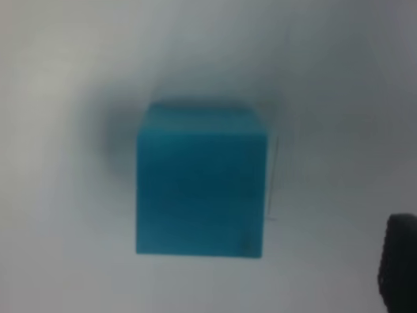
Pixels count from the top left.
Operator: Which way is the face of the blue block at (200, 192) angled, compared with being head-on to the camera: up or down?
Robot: down
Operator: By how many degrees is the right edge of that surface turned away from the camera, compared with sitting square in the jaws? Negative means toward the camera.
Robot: -3
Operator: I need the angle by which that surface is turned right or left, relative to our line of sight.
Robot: right by 3 deg
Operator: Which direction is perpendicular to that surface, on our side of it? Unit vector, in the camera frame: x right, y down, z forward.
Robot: [0.06, 0.27, -0.96]
